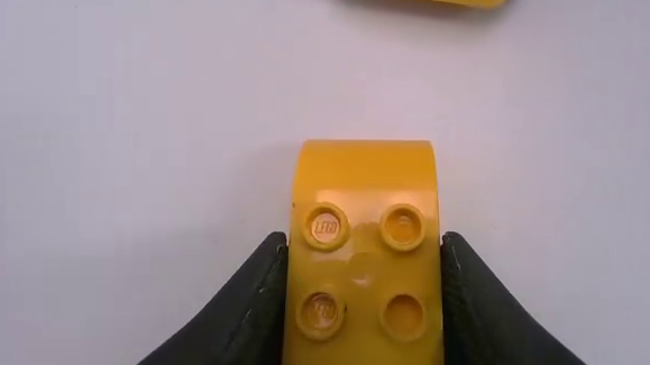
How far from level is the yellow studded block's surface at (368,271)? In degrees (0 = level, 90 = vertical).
2 deg.

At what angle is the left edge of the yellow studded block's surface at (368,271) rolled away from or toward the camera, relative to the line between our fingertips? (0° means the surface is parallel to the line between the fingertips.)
2 deg away.

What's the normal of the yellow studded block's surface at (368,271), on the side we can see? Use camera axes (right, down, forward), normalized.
x=-0.11, y=-0.18, z=-0.98

